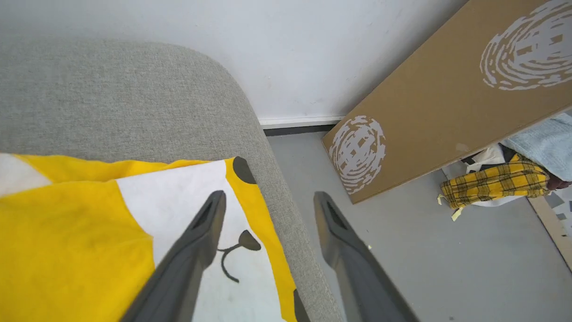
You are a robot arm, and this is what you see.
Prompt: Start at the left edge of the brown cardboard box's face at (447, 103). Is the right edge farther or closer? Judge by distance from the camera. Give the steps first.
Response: Normal (right, down, forward): x=-0.78, y=0.13, z=-0.61
Result: closer

